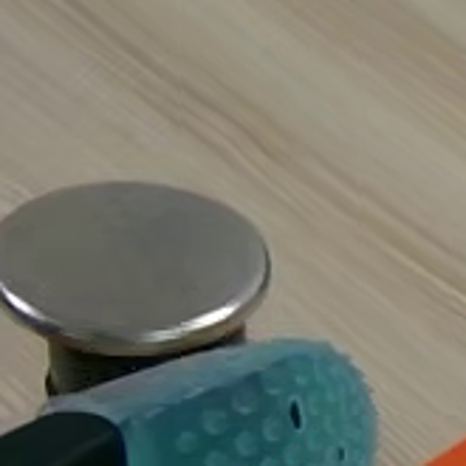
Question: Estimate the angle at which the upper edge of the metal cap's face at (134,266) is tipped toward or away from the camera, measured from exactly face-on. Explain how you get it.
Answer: Normal (right, down, forward): x=0.01, y=-0.74, z=-0.67
Result: 46 deg away from the camera

